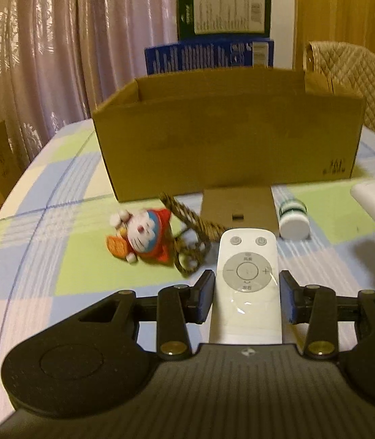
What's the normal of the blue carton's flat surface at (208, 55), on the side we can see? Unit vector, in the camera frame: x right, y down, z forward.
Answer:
[0.08, 0.64, -0.76]
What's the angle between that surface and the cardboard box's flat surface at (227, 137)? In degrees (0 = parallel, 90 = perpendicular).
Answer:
5 degrees.
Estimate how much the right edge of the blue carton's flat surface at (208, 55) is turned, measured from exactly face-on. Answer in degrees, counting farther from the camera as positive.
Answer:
7
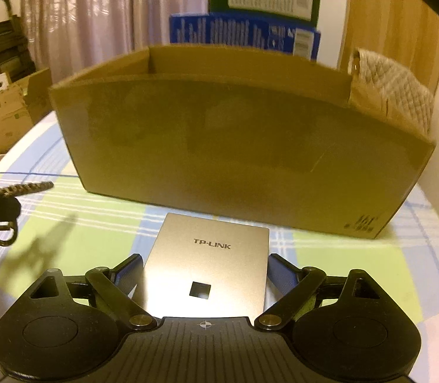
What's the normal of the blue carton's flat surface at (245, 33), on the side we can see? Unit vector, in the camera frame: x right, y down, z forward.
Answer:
[-0.09, 0.68, -0.73]
